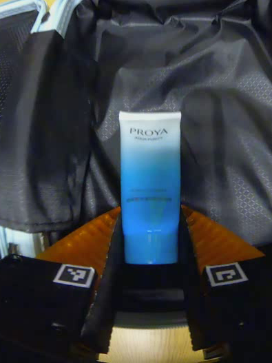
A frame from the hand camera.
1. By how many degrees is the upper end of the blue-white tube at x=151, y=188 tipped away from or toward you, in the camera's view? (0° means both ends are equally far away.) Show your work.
Ends: upper x=153, y=112; lower x=149, y=264
Axis, lower to upper (right, down, forward): x=0.04, y=-0.99, z=0.13
Result: Away by 6 degrees
